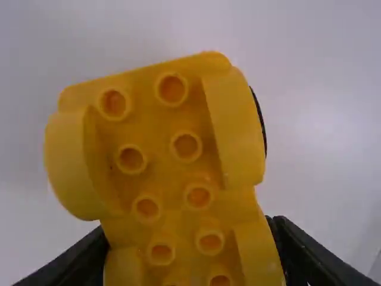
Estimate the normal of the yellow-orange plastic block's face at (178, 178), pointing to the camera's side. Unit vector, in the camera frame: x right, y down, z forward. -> x=-0.01, y=0.19, z=-0.98
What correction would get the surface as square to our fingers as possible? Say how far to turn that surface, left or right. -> Turn it left by 1°.
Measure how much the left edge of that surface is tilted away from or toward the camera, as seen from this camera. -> Away by 4°.
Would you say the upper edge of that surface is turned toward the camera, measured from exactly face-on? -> Yes.
